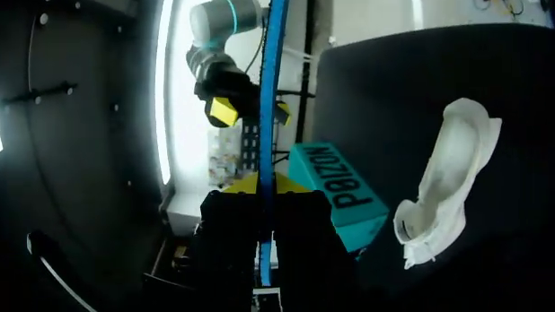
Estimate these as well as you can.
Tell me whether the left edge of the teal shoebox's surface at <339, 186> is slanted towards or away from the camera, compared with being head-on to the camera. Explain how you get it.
Normal (right, down, forward): (0.09, -0.86, -0.50)
Result: towards the camera
